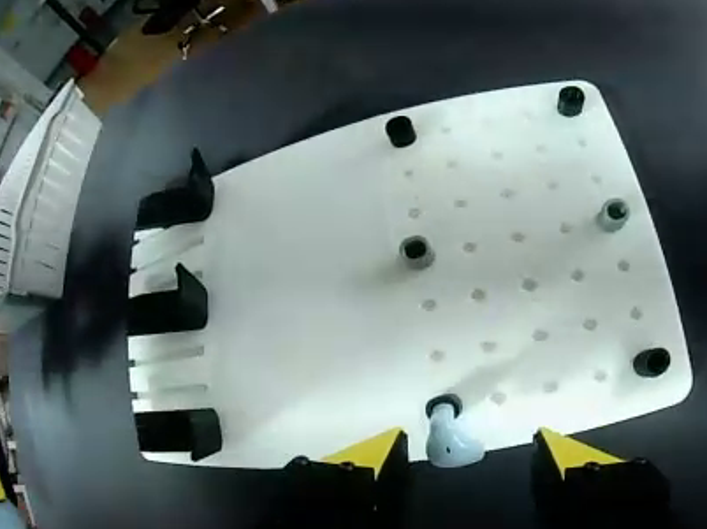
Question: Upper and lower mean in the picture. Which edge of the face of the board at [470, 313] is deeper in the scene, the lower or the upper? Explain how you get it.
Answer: Normal (right, down, forward): [-0.38, -0.27, -0.88]
Result: the upper edge

